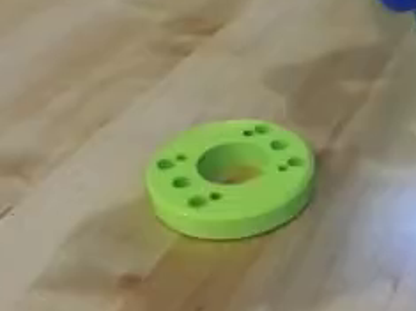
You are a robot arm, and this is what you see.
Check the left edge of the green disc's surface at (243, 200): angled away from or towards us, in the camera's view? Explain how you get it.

Normal (right, down, forward): (-0.12, -0.77, -0.63)
Result: away

